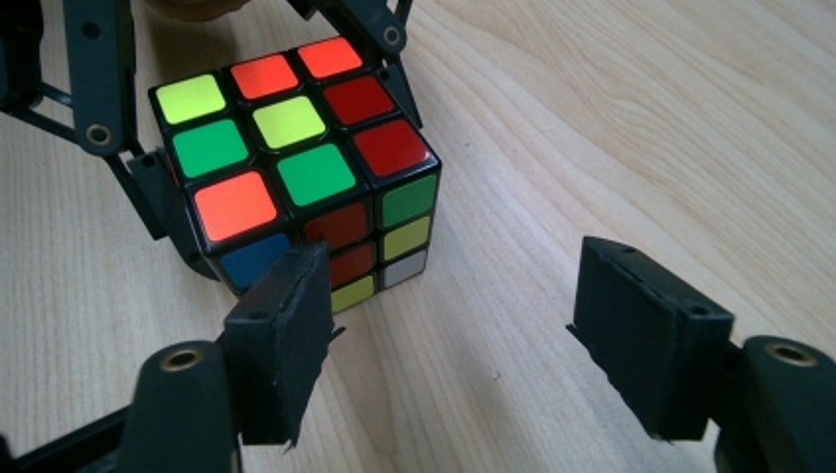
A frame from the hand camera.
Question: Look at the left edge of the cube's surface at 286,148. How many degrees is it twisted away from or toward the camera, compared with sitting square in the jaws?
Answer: toward the camera by 5°

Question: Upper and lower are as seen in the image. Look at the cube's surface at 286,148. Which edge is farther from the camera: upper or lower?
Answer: the upper edge

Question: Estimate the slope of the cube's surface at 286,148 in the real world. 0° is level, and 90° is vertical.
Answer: 3°

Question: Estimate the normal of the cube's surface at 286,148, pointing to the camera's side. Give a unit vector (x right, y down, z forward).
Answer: [0.09, -0.48, -0.87]

